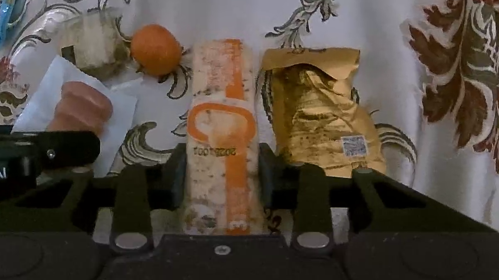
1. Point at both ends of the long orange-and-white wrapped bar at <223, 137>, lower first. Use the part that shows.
<222, 234> and <224, 39>
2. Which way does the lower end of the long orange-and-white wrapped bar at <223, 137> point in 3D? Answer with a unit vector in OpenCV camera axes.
[0.05, 0.85, -0.53]
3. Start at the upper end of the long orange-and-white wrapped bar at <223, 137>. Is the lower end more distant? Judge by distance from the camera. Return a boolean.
false
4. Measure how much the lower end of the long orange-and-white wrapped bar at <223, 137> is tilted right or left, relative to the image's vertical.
0°
